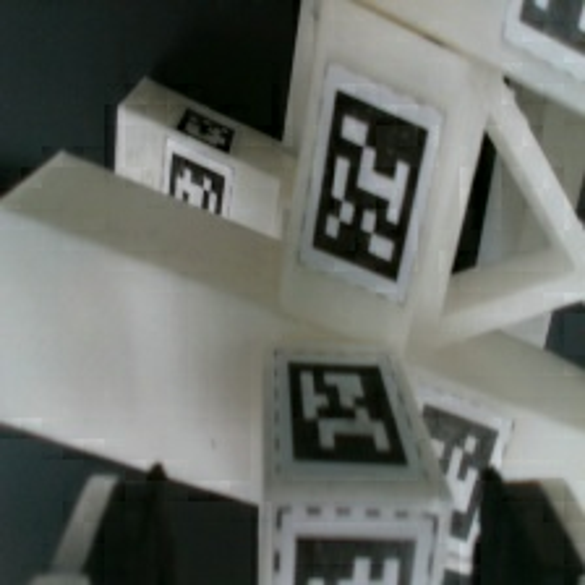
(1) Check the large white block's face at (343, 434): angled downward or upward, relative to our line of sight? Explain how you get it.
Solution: Normal (right, down, forward): x=0.08, y=-0.92, z=-0.39
Result: Up.
